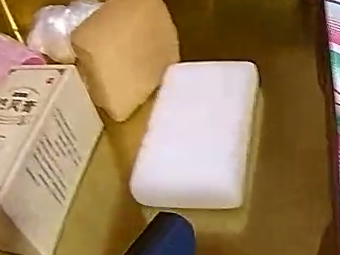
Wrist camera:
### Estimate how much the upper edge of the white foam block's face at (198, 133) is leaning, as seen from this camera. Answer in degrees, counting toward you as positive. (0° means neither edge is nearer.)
-42

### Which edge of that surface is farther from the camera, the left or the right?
the left edge

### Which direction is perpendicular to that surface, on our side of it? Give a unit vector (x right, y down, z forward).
[-0.25, -0.66, -0.71]

